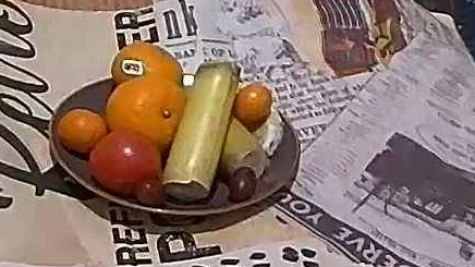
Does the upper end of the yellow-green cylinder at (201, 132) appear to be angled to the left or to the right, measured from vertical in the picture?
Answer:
right
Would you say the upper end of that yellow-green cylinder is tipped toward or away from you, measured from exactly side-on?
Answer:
away
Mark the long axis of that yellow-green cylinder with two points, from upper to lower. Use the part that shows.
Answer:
(221, 59) and (180, 204)
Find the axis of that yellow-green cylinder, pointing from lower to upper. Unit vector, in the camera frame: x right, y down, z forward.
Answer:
x=0.20, y=-0.90, z=0.39
